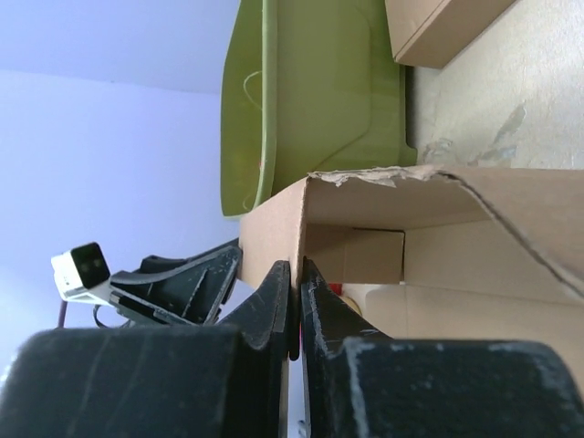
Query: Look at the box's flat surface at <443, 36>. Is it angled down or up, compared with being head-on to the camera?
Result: Down
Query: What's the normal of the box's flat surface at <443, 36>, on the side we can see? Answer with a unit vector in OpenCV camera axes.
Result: x=0.06, y=0.98, z=-0.18
